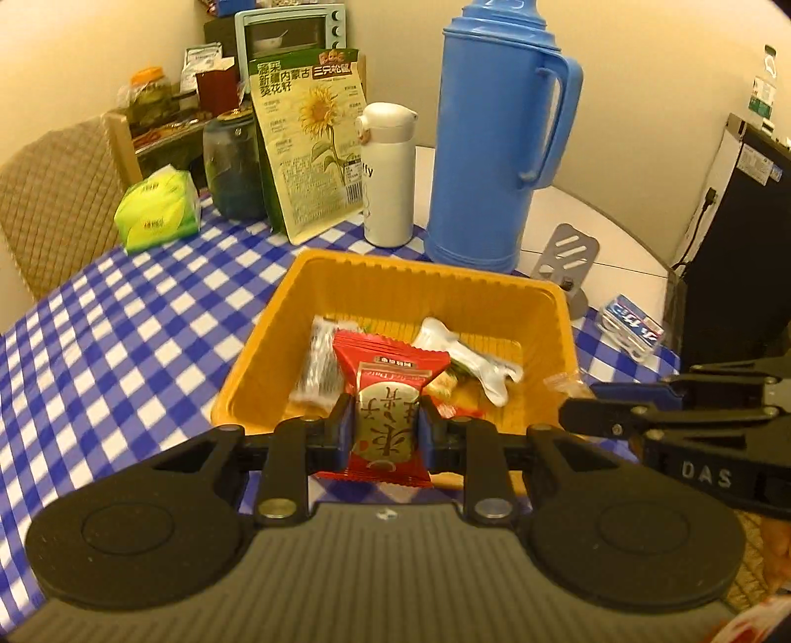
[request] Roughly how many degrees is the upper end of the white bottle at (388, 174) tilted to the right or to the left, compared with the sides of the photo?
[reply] 1 degree left.
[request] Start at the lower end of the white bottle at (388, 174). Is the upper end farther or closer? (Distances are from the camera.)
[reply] Closer.
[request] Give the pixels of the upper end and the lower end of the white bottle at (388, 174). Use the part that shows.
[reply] (386, 102) and (390, 247)
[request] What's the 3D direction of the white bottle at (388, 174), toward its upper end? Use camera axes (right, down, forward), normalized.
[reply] (-0.01, -0.70, -0.72)
